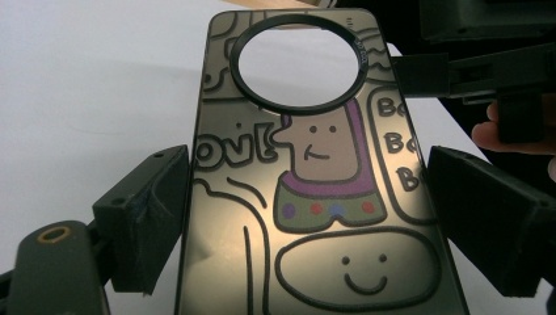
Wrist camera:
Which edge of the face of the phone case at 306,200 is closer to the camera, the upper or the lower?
lower
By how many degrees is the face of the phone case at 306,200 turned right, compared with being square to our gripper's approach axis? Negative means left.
-2
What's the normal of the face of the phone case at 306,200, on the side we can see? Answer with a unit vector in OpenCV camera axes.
(-0.02, -0.44, -0.90)
